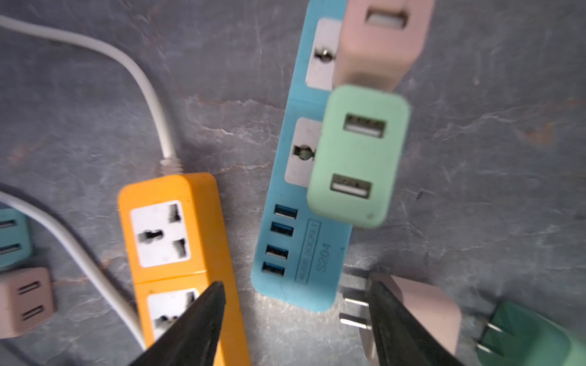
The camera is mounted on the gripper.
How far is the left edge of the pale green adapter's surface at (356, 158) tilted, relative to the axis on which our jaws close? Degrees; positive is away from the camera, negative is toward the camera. 7
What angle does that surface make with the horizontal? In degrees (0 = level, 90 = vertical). 1 degree.
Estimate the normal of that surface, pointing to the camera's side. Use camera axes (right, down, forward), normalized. [-0.13, 0.05, -0.99]
